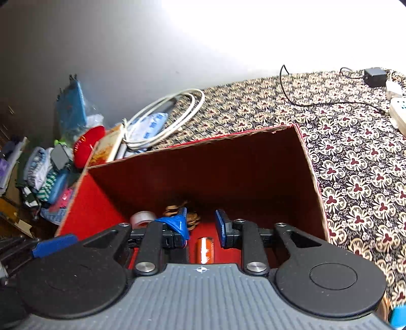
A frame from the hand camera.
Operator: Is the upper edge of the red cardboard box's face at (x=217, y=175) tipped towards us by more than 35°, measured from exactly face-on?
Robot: Yes.
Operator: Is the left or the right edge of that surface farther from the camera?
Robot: The left edge.
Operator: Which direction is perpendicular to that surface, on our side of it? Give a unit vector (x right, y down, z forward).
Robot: x=-0.15, y=0.70, z=-0.70
